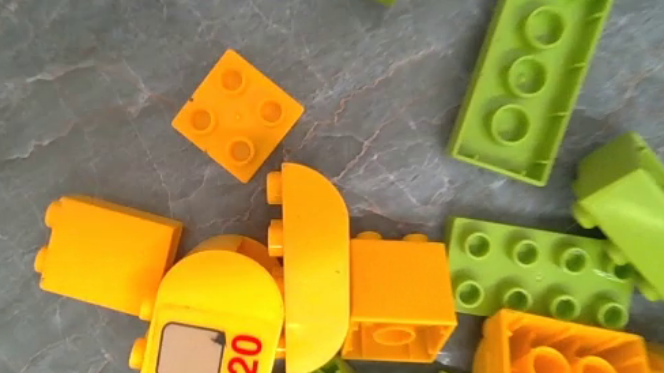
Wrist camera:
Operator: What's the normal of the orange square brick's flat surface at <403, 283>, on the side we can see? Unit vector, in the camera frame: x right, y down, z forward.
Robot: x=0.09, y=-0.62, z=-0.78
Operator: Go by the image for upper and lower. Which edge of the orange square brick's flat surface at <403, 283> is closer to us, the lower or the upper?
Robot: lower
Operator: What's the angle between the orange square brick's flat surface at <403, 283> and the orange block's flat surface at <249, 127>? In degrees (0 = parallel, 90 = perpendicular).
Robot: 42°
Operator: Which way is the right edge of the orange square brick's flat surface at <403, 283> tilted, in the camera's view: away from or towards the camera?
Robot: away
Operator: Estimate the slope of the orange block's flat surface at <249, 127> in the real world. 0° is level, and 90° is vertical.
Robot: 1°
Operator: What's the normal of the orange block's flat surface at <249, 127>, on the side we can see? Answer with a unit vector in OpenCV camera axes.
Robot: x=0.08, y=0.06, z=-0.99
